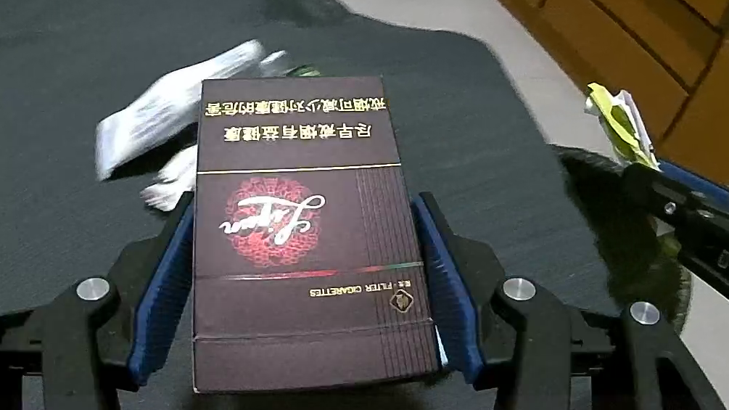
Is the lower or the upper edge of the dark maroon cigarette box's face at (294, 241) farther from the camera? upper
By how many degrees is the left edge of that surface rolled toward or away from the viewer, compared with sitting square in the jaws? toward by 1 degree
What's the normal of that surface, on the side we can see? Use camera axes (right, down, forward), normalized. x=0.14, y=-0.43, z=-0.89
